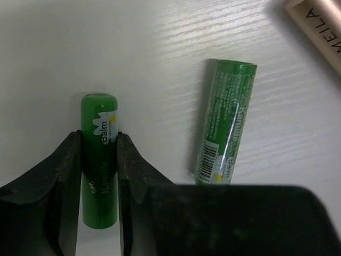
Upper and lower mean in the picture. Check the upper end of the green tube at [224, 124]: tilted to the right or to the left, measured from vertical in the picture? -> right
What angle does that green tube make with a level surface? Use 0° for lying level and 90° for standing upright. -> 0 degrees
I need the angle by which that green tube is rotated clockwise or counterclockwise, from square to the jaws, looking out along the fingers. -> CW by 9 degrees
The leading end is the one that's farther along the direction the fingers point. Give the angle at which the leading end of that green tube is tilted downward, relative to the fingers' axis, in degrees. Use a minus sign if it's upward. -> -54
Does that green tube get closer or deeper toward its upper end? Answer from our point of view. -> closer
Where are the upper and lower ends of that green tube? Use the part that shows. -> [237, 61] and [210, 188]
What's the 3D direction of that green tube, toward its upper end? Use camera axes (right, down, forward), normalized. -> (0.17, -0.94, -0.29)
